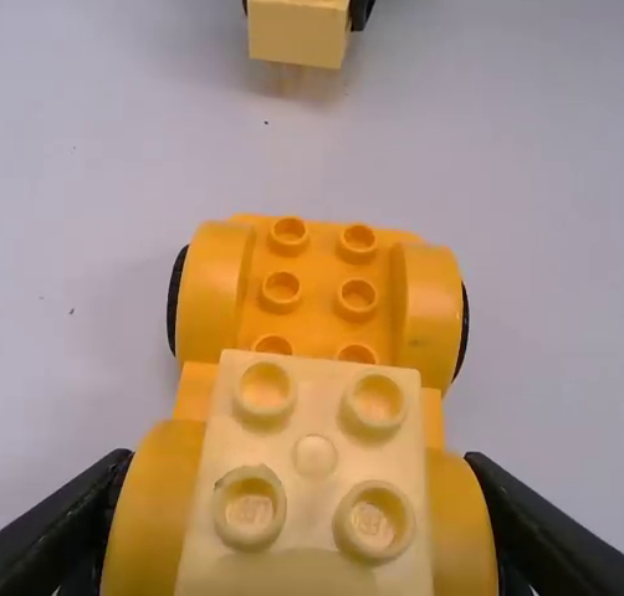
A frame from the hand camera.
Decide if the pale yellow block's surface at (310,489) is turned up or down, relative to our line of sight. up
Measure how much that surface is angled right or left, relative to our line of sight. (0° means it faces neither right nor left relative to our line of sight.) right by 5°
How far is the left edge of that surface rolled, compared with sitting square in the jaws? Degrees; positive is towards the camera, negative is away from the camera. 3
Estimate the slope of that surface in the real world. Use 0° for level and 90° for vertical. 1°
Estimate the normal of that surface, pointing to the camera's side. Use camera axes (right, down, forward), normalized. (0.09, -0.56, -0.82)
